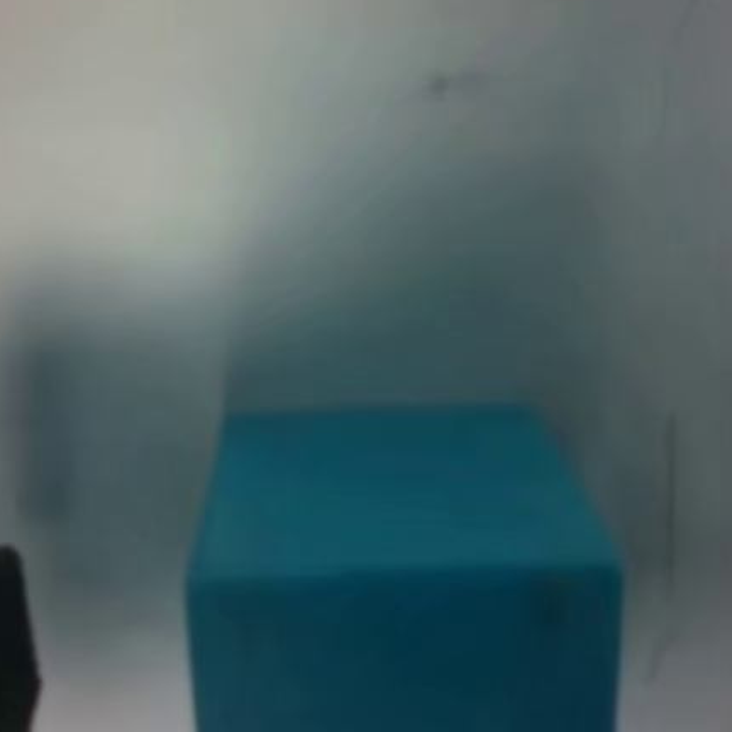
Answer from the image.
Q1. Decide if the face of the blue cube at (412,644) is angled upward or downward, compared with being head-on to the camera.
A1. Downward

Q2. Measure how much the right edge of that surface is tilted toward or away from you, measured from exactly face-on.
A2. 8° away from me

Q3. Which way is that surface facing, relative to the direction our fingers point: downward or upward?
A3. Upward

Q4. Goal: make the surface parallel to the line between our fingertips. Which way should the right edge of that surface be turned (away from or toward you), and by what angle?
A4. Turn it 1° toward me

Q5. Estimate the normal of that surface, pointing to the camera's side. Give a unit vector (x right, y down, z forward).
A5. [0.08, 0.26, -0.96]

